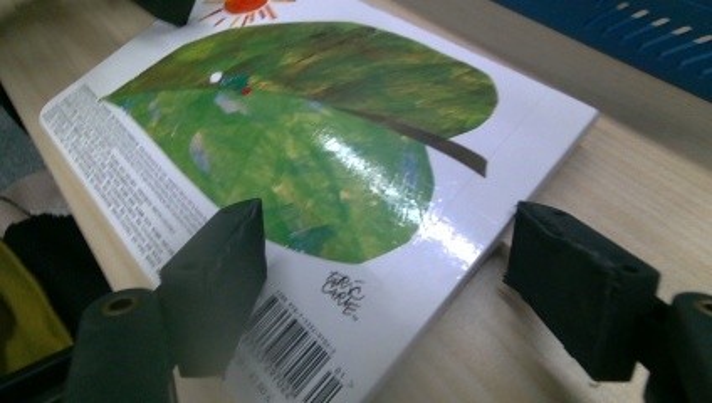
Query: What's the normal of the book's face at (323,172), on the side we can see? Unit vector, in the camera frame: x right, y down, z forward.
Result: x=-0.16, y=-0.45, z=-0.88
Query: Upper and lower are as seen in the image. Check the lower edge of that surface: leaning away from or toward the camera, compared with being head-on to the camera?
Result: Toward the camera.
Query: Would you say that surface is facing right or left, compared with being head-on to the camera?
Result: Left.
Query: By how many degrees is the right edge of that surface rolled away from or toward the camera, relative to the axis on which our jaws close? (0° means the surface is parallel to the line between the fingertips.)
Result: Toward the camera by 10°.
